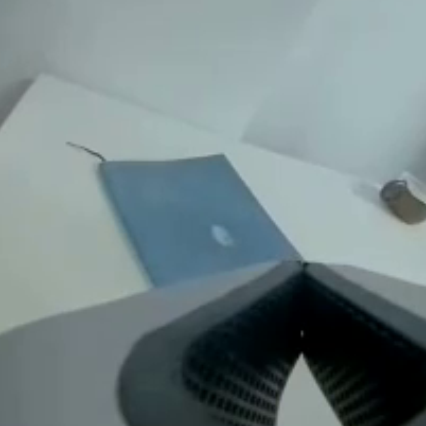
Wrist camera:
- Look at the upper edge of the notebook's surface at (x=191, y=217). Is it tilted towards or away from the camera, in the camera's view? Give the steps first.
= Normal (right, down, forward): x=0.39, y=-0.69, z=-0.61
Result: away from the camera
